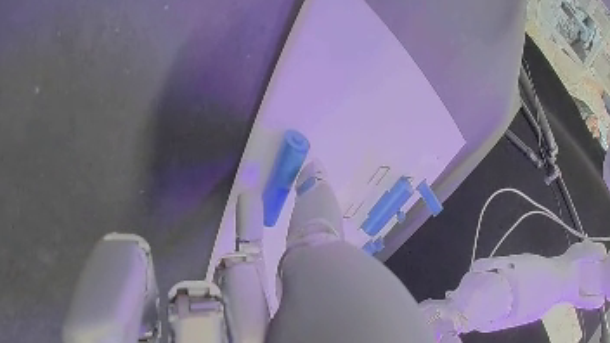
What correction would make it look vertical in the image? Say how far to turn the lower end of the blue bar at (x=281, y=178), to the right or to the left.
turn it to the right by 20°

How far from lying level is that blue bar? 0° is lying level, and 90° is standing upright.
3°

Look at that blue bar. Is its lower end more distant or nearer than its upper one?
more distant

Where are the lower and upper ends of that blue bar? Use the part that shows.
(x=265, y=224) and (x=298, y=132)

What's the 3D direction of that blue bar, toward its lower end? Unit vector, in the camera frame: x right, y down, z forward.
(-0.40, 0.74, 0.54)

